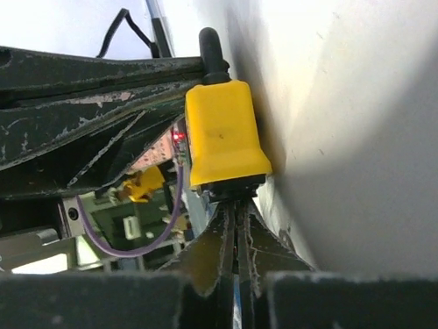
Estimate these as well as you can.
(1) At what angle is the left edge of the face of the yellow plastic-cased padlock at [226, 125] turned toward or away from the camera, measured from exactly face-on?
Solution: Toward the camera by 4°
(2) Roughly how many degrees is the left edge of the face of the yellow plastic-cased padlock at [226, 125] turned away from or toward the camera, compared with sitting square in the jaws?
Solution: Toward the camera by 6°
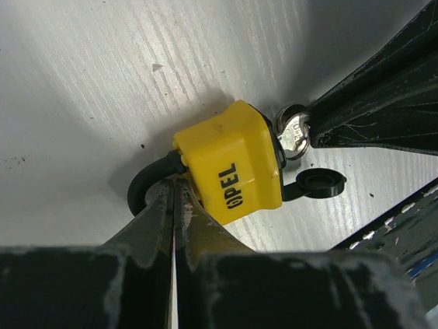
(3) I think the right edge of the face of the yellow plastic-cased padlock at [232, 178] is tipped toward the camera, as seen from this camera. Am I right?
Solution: No
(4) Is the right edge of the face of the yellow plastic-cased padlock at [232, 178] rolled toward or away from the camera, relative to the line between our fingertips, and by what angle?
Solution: Away from the camera by 11°
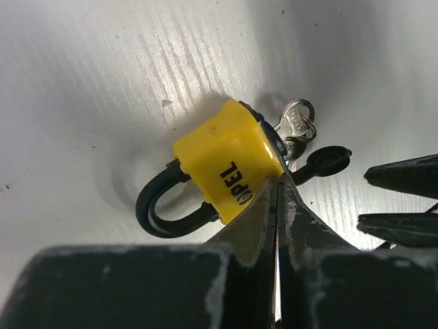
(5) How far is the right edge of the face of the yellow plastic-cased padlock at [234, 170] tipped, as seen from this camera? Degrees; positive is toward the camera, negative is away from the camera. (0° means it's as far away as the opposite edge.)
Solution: -10
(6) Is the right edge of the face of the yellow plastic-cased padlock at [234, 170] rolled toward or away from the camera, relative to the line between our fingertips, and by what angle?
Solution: Away from the camera by 16°
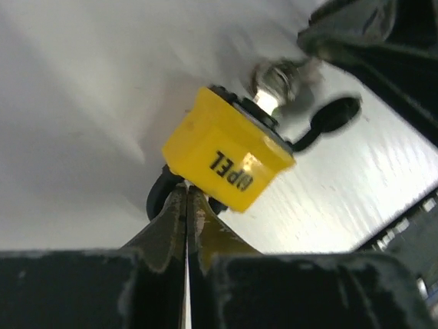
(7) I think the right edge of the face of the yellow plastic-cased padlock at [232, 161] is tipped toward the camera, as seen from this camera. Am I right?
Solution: No
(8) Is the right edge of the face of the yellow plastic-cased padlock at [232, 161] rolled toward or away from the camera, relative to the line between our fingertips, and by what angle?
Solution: Away from the camera by 7°
